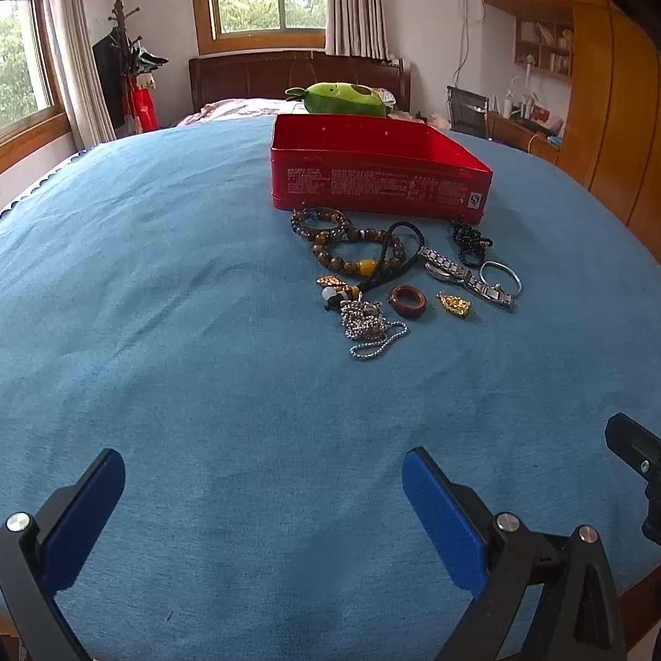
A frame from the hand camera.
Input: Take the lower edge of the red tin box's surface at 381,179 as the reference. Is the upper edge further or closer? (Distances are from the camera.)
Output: closer
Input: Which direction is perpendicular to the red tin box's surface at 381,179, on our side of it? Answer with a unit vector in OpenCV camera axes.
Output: x=0.07, y=0.71, z=-0.70
